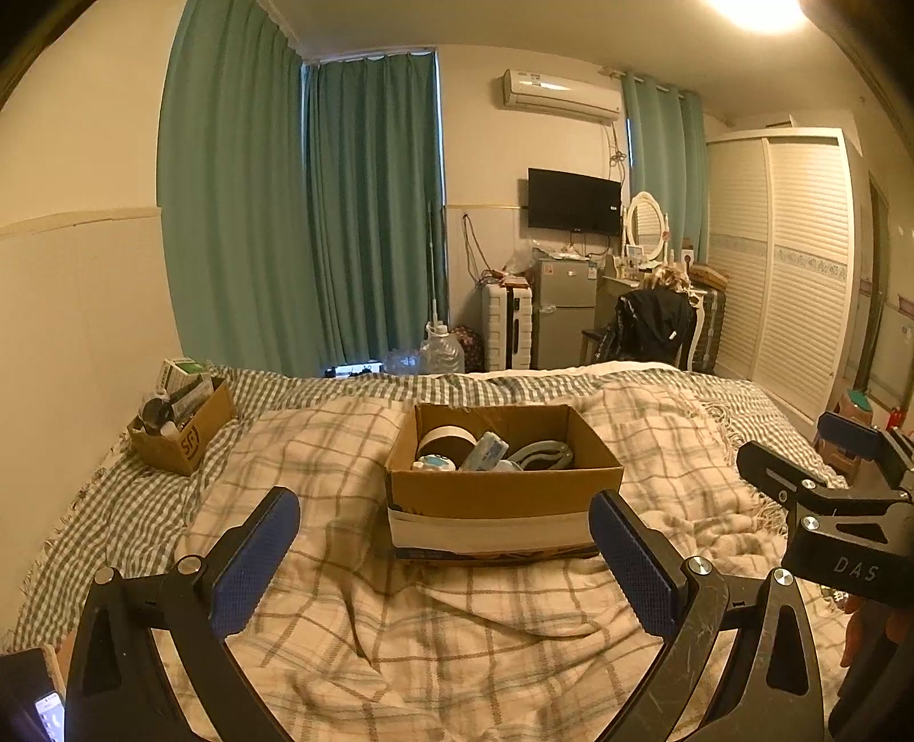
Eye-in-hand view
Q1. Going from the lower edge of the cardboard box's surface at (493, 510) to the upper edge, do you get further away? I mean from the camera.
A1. Nope.

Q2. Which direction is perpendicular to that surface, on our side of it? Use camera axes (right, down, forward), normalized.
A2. x=0.01, y=0.19, z=-0.98

